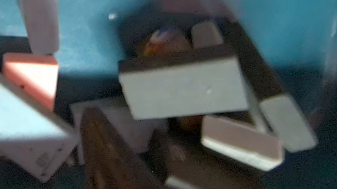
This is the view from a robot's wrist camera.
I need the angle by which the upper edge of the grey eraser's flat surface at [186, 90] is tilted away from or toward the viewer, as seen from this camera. 41° toward
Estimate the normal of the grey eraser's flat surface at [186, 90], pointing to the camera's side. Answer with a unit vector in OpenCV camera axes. (0.09, 0.66, -0.74)
